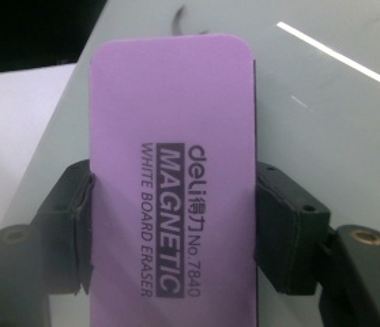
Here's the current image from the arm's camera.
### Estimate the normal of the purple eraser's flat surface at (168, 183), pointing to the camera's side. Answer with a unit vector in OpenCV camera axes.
(0.01, -0.01, -1.00)

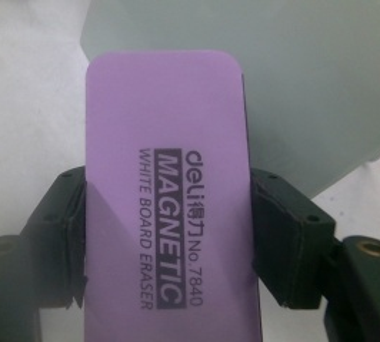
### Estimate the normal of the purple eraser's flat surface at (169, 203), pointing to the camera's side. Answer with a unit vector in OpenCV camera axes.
(0.10, -0.10, -0.99)

